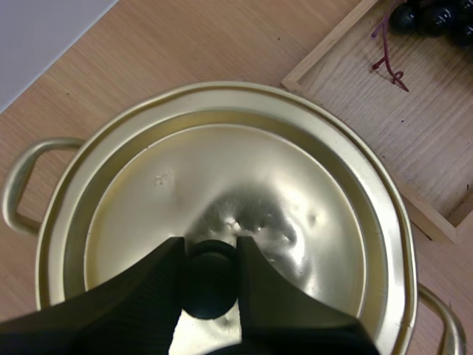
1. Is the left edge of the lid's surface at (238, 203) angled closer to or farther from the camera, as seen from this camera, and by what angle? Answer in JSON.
{"direction": "farther", "degrees": 6}
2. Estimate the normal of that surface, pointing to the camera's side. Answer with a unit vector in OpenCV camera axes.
(-0.10, -0.04, -0.99)
